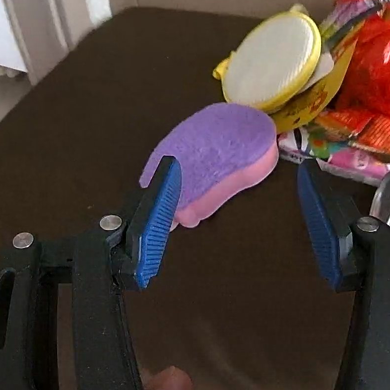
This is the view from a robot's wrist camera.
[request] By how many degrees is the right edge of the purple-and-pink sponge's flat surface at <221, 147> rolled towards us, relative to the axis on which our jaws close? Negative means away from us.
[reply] 2
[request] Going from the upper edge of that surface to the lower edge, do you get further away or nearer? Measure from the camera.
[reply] nearer
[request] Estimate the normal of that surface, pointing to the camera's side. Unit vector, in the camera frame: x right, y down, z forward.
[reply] x=-0.13, y=-0.44, z=-0.89
